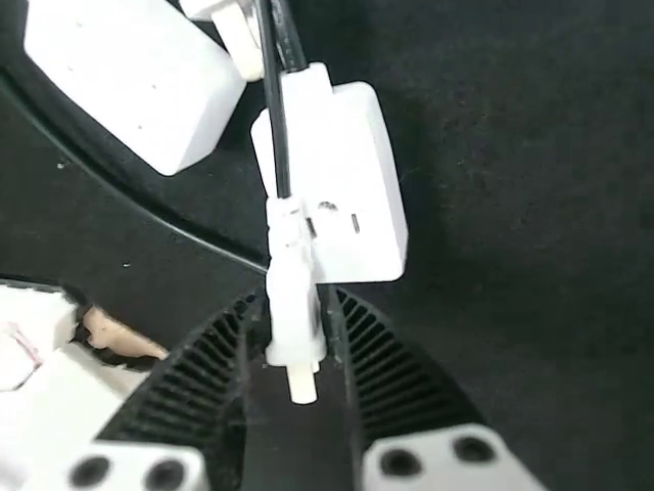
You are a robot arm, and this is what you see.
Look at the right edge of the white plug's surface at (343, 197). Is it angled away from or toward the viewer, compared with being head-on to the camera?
Toward the viewer
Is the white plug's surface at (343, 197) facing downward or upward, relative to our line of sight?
Downward
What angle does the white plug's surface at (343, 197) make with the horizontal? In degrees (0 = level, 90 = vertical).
4°
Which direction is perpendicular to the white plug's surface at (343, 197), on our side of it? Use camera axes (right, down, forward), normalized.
x=-0.20, y=0.56, z=-0.80
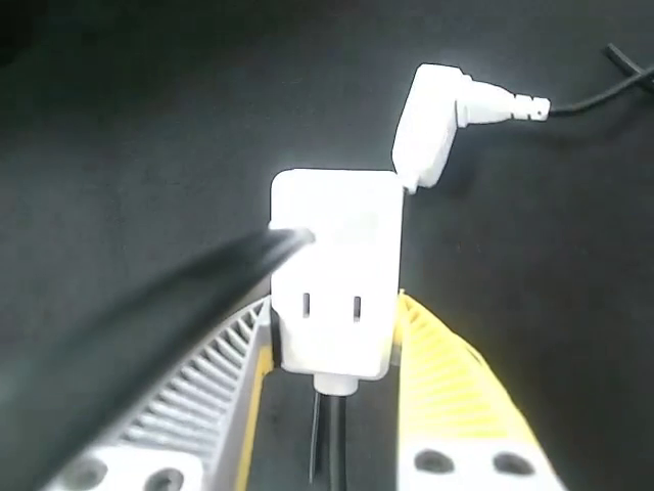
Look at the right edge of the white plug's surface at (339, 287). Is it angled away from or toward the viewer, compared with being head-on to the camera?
Toward the viewer
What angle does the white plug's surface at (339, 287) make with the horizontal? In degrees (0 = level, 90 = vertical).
26°
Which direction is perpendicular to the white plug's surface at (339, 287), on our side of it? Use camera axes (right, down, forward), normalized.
x=-0.17, y=0.09, z=-0.98
